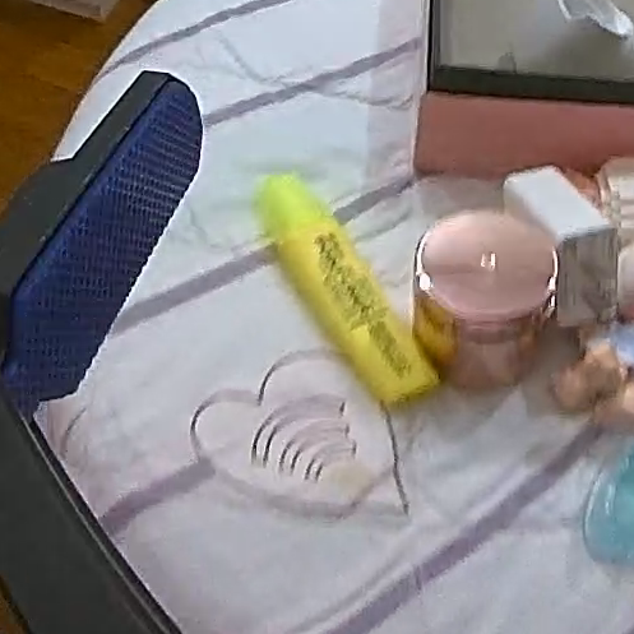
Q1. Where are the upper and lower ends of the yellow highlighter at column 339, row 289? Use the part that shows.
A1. column 269, row 175 and column 415, row 399

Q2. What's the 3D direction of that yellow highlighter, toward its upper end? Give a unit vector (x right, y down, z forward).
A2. x=-0.45, y=-0.78, z=0.43

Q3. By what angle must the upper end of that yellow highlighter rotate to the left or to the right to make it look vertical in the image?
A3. turn it 33 degrees right

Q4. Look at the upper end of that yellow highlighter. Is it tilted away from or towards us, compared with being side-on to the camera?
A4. away

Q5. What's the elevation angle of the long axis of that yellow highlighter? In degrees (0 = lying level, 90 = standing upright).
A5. 0 degrees

